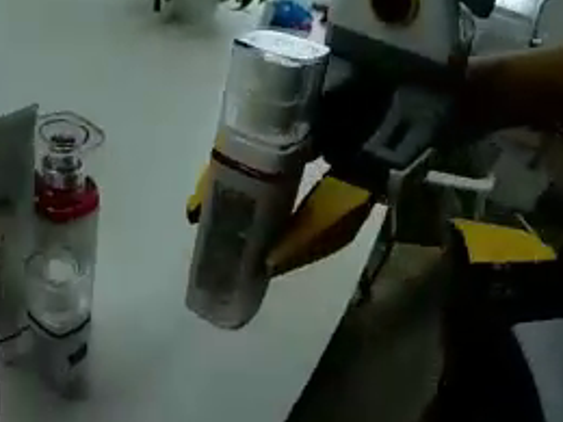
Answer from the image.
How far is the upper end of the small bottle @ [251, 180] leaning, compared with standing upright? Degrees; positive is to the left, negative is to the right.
4
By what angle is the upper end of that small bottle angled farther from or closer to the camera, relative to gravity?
5° farther
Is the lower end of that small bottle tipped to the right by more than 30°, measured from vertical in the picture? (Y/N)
N
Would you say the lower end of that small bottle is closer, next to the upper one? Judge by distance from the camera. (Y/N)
N
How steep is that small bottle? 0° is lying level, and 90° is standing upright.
84°
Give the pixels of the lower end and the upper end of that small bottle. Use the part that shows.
[215, 325] and [283, 32]
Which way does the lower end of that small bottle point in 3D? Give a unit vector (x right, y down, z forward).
[-0.22, 0.84, 0.50]
